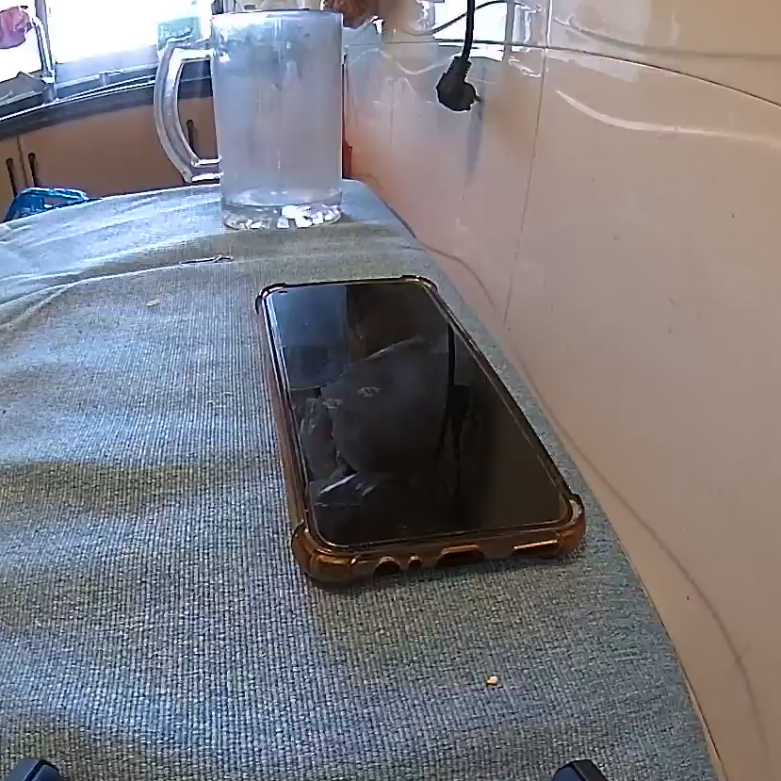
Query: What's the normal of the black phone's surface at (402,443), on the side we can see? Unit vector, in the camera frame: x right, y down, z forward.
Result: [0.04, -0.82, -0.57]
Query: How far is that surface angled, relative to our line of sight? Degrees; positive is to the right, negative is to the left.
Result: 6
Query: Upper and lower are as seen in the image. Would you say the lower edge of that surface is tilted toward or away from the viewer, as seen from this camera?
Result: toward the viewer
